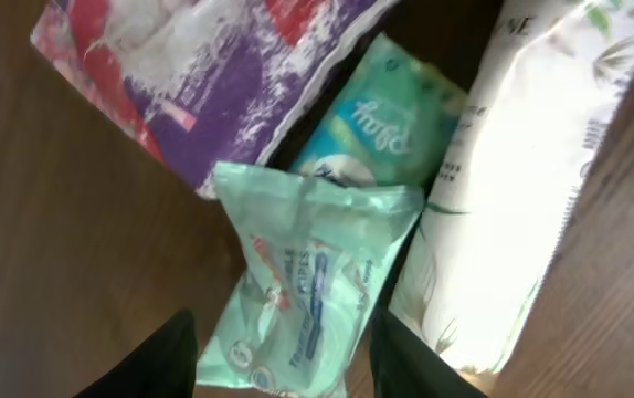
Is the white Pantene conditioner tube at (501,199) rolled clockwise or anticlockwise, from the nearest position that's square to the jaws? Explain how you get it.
Ends: upper (576,0); lower (438,367)
Axis, lower to upper (right, down, forward): x=0.28, y=-0.95, z=-0.12
Fingers: x=-0.09, y=-0.42, z=0.90
Result: Clockwise.

